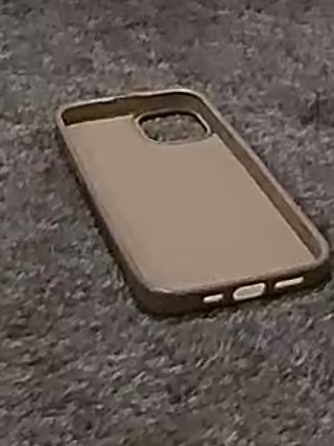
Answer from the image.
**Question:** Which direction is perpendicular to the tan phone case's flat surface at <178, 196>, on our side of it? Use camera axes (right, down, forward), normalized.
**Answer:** x=0.03, y=-0.82, z=-0.57

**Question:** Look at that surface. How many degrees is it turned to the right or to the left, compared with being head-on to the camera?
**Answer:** right by 4°

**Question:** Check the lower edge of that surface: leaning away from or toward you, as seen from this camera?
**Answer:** toward

